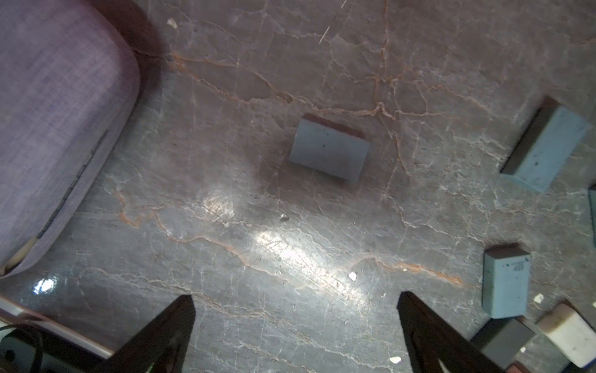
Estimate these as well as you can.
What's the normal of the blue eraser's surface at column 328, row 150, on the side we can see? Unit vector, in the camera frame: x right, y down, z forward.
(0.02, 0.22, -0.97)
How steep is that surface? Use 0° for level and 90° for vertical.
1°
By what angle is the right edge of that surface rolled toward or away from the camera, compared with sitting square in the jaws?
0°
